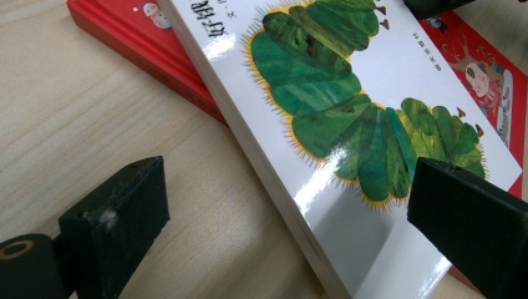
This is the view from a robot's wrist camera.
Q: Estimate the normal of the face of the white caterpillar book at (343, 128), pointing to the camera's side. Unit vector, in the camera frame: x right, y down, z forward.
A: (0.33, -0.28, -0.90)
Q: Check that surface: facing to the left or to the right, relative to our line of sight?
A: To the right.
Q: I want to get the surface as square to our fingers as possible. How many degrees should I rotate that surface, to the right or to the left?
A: Turn it to the left by 23 deg.
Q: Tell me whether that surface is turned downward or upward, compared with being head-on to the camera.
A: Upward.
